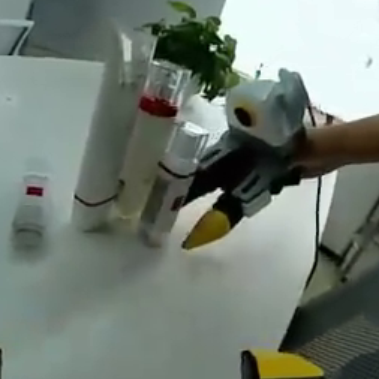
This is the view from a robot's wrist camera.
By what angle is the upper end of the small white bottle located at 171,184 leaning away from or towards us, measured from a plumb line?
Away from us by 3°
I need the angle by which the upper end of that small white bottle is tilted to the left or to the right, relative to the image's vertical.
To the right by 21°
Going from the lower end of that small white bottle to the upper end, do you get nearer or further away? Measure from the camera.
Nearer
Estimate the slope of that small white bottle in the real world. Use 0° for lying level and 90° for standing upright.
87°
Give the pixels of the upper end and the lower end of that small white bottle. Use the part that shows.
194,124 and 147,243
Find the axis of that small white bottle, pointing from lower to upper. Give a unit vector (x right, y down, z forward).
(0.37, -0.86, -0.35)
